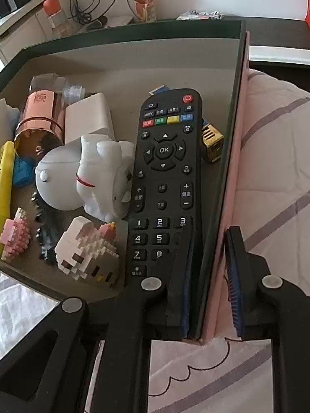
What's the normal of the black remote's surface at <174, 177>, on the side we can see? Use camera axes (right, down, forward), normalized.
x=-0.38, y=-0.31, z=-0.87
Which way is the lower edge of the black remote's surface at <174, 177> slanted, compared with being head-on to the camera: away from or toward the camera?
toward the camera
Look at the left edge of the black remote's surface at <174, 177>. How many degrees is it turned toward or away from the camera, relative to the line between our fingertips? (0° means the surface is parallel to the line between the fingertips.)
12° away from the camera
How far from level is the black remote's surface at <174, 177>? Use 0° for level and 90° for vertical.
9°
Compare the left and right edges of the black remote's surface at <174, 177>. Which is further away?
the left edge
